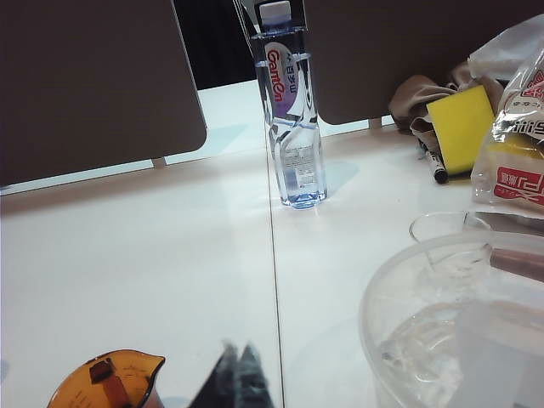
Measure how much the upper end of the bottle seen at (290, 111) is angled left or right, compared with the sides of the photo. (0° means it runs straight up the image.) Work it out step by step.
Ends: upper (274, 2); lower (304, 207)
Result: left by 8 degrees
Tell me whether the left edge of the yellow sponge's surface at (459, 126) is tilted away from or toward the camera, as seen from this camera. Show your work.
Normal (right, down, forward): (-0.56, -0.25, -0.79)
Result: away from the camera
